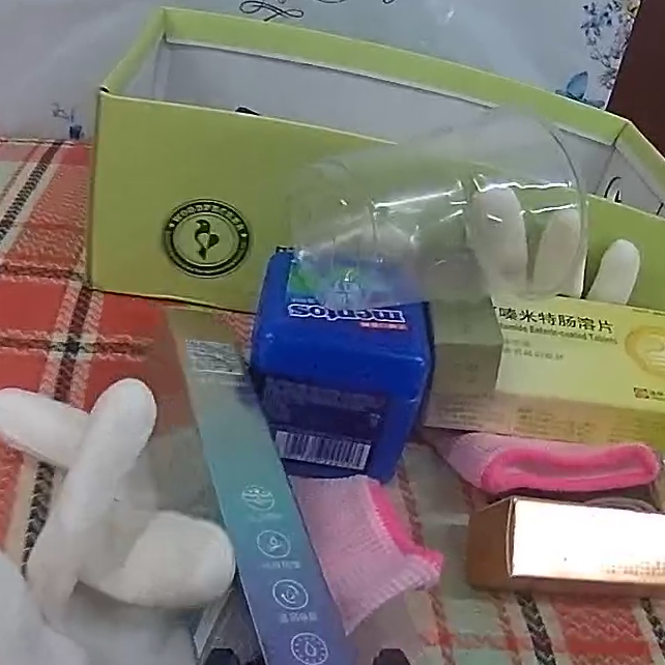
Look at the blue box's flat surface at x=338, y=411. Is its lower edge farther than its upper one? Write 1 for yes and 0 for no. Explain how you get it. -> Normal (right, down, forward): x=0.00, y=0.57, z=-0.82
Result: 1
